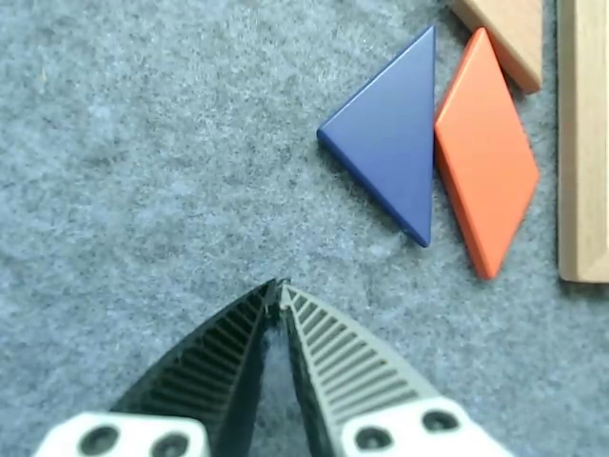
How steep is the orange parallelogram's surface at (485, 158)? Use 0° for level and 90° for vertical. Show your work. Normal (right, down, forward): (0.07, -0.02, -1.00)
Up: (0.04, -0.03, -1.00)
Result: 2°
